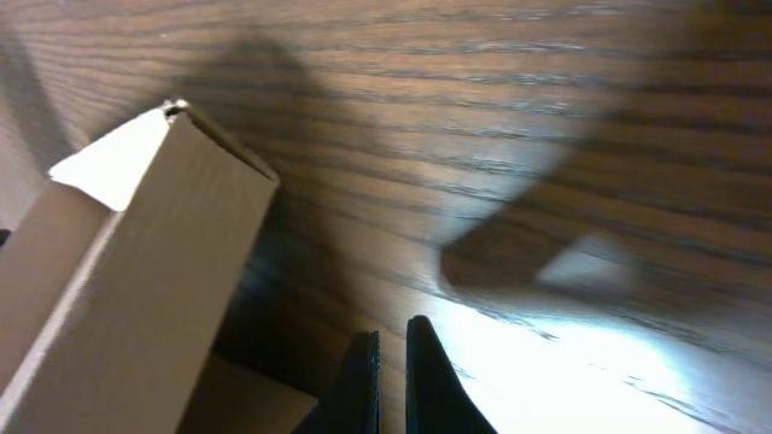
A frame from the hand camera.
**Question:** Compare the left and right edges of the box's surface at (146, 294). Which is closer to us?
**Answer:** Left.

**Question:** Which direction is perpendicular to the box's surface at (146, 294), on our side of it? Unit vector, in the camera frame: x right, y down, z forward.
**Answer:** x=0.80, y=0.05, z=-0.59

